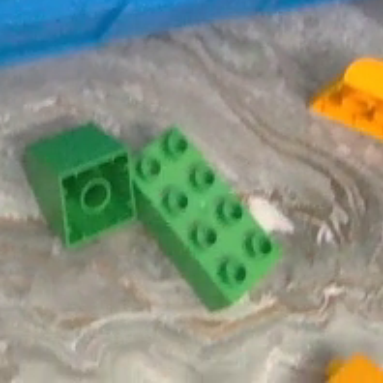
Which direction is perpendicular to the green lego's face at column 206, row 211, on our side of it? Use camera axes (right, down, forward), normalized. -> [0.40, -0.30, -0.87]
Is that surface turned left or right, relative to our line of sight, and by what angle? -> 25 deg right.
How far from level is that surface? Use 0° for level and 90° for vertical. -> 1 deg.
